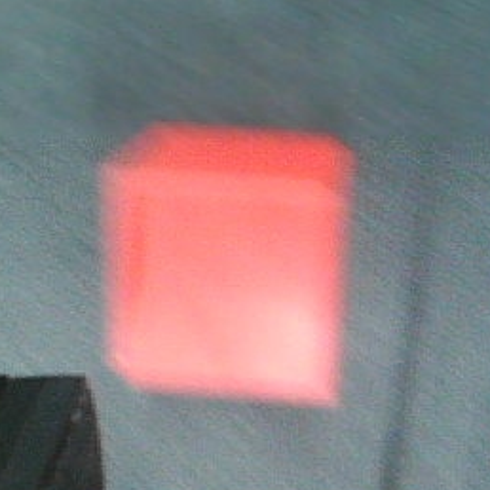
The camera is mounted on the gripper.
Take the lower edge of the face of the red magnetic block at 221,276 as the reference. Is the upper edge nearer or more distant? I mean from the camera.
nearer
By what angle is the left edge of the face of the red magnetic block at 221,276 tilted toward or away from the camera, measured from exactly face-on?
away by 13 deg
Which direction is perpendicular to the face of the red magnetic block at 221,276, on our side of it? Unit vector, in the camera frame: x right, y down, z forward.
[-0.20, 0.23, -0.95]
